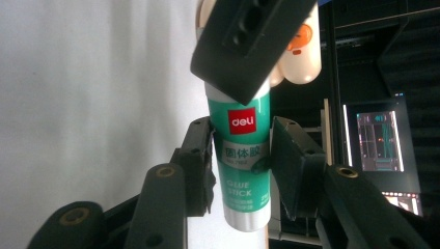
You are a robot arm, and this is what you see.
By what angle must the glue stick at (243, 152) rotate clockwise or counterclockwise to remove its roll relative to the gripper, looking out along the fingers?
Turn it 7 deg CW
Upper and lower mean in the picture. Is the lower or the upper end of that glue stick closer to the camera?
Upper
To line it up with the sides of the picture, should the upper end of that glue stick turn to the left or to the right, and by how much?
Turn it 5 deg right
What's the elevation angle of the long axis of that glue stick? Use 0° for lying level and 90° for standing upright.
7 deg
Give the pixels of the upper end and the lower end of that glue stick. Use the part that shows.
(236, 80) and (250, 231)
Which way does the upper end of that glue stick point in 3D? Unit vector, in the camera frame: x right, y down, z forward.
(-0.12, -0.91, -0.39)
